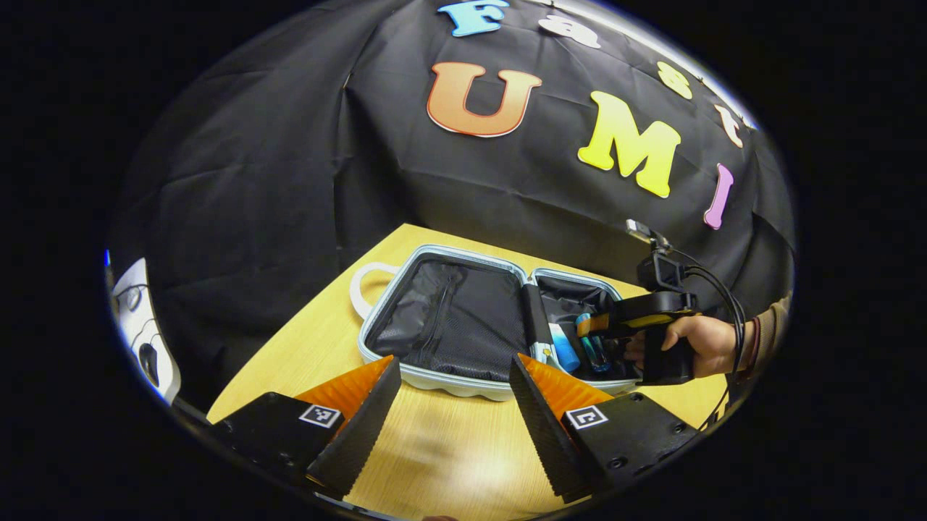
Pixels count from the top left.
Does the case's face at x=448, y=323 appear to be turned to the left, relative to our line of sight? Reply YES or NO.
NO
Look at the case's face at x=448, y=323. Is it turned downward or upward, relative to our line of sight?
up
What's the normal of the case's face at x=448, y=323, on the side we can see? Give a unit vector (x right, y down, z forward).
[0.25, -0.86, -0.45]
